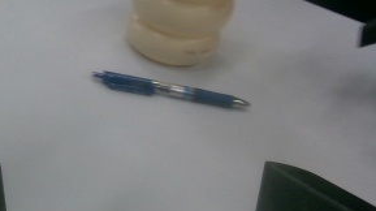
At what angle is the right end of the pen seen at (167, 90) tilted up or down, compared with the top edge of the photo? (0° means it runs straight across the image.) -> 10° down
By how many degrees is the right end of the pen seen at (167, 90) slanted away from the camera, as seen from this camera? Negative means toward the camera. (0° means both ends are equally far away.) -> 10
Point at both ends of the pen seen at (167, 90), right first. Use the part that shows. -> (249, 104) and (92, 77)
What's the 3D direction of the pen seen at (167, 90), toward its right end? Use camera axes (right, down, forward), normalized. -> (0.95, 0.19, 0.24)
